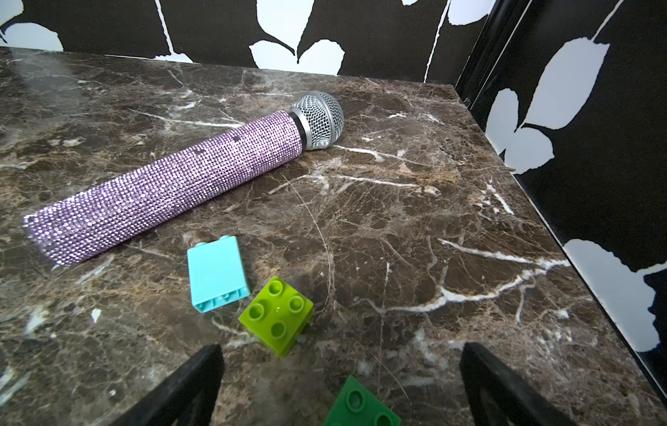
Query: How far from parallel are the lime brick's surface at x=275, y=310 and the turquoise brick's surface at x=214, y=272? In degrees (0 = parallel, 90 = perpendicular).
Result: 2°
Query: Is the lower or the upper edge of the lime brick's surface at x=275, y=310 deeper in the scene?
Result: Upper
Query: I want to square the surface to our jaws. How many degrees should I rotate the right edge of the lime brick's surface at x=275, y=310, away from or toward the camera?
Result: Turn it toward the camera by 7°
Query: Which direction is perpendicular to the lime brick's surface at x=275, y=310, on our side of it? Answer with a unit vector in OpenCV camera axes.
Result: (0.11, -0.61, -0.79)
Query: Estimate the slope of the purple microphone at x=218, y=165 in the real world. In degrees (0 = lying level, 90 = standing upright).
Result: 3°
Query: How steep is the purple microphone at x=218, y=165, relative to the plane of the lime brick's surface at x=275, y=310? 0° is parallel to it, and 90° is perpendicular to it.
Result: 3°
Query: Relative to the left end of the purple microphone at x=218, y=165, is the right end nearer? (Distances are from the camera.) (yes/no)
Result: No
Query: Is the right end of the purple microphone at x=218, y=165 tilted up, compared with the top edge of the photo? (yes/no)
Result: Yes
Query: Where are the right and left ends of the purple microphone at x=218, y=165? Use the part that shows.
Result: x=341, y=109 and x=37, y=248
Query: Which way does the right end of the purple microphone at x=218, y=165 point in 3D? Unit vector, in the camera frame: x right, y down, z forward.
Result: (0.77, -0.49, 0.41)
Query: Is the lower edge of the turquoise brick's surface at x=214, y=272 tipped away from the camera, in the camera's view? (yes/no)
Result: No
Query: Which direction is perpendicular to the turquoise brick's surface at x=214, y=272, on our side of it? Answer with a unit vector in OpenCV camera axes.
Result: (0.08, -0.59, -0.80)
